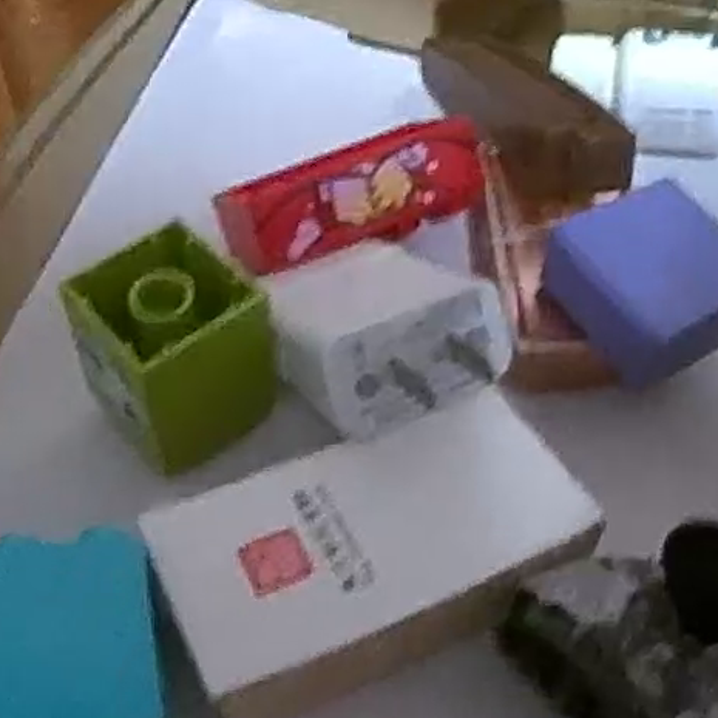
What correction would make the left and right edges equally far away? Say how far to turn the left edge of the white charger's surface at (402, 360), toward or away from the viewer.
Turn it away from the viewer by 27°
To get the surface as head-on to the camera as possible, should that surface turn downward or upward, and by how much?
Turn it upward by 17°
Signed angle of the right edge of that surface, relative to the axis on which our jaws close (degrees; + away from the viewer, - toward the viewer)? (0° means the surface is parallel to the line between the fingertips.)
22
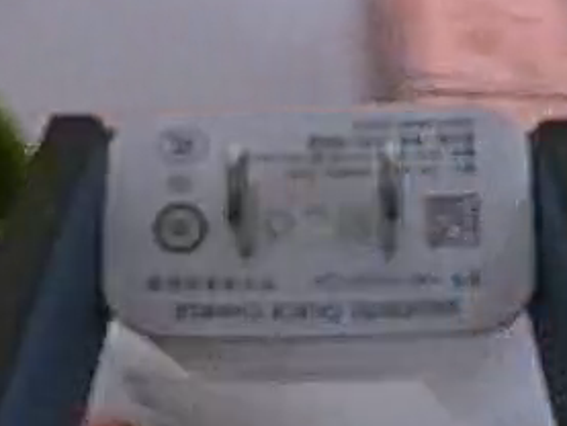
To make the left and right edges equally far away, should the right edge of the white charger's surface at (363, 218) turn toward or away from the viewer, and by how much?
Turn it toward the viewer by 4°
